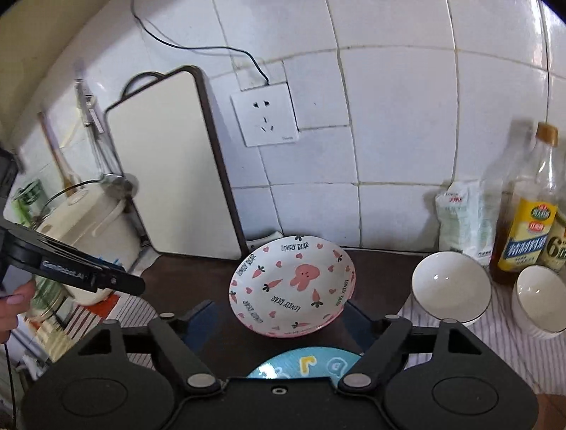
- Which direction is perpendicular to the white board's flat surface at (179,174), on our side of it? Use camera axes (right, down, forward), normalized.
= (-0.32, 0.49, -0.81)
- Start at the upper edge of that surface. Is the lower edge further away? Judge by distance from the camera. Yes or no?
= Yes
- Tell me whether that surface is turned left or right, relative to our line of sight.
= Left
